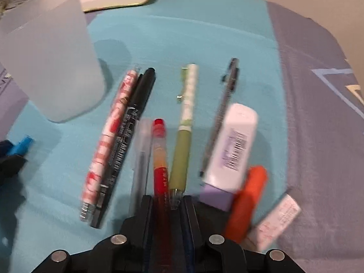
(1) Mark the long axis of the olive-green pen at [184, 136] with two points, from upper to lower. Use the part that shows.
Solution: [192, 63] and [173, 209]
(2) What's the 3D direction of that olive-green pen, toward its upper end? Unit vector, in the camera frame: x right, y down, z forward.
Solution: [0.12, -0.86, 0.49]
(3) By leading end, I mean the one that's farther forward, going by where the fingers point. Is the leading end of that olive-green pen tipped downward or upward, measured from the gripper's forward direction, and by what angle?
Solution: Upward by 50°
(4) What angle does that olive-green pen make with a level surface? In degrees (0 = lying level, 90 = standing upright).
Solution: 1°
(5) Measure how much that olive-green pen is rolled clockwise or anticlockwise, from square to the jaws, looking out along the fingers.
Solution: Clockwise by 11°
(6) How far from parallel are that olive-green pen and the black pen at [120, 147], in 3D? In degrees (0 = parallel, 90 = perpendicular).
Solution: 6°
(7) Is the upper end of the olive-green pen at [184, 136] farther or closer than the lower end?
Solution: Farther
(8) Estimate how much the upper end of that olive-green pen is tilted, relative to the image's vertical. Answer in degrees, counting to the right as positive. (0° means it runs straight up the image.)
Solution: 7
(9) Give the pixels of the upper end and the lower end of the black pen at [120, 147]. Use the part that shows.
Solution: [151, 67] and [95, 228]
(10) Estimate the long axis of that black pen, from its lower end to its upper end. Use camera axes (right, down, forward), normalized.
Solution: [0.21, -0.87, 0.44]
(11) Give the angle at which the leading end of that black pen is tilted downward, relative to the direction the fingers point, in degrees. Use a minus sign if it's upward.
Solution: -53
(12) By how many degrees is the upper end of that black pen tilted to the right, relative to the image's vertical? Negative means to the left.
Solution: 19
